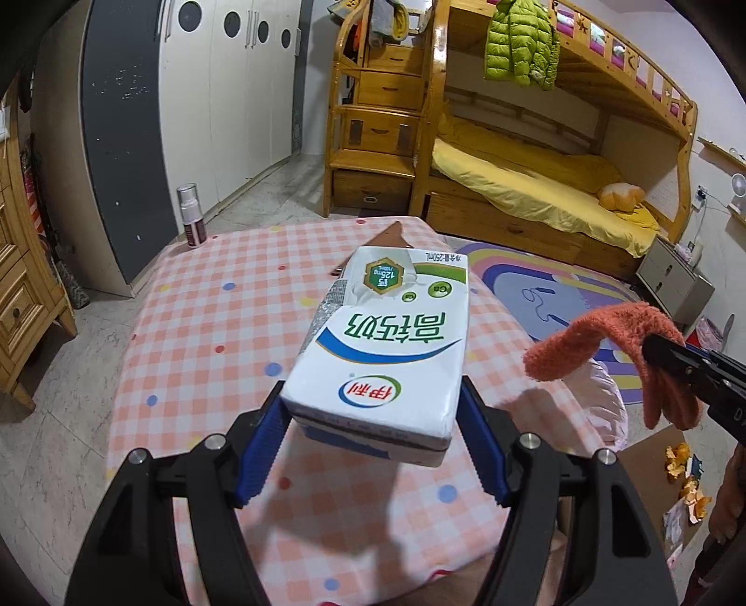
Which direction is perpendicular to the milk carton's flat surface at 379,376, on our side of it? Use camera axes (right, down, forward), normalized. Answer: x=-0.04, y=-0.79, z=-0.61
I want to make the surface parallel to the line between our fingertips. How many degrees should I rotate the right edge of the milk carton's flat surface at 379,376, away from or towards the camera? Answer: turn it away from the camera by 3 degrees
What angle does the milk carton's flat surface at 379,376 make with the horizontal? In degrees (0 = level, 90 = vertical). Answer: 8 degrees
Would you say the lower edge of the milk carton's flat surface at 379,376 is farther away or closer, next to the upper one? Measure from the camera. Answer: closer
